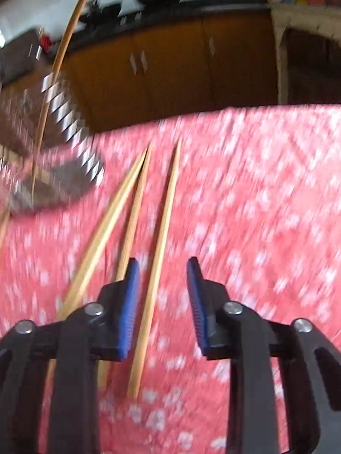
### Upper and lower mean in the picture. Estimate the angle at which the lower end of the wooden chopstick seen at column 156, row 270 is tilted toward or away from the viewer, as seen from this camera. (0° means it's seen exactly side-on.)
toward by 35 deg

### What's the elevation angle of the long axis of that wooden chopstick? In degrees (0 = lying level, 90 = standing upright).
0 deg

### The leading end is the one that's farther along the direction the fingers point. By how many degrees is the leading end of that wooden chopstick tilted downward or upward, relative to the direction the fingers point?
up by 35 deg

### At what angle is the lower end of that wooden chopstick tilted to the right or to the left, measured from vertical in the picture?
left by 11 deg

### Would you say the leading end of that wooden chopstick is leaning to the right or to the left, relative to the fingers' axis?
right

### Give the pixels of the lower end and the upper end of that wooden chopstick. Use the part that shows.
column 131, row 397 and column 180, row 141

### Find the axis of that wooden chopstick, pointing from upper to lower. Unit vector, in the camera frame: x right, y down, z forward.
x=-0.13, y=0.80, z=-0.59

